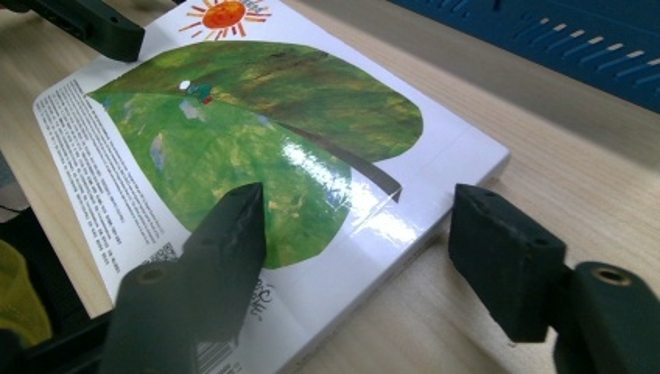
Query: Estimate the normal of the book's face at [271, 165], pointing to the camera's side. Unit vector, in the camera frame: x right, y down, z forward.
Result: x=-0.18, y=-0.48, z=-0.86
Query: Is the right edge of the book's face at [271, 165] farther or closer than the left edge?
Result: closer
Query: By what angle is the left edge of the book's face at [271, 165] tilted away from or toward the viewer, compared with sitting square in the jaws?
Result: away by 11°
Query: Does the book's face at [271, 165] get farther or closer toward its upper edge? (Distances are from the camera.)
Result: farther
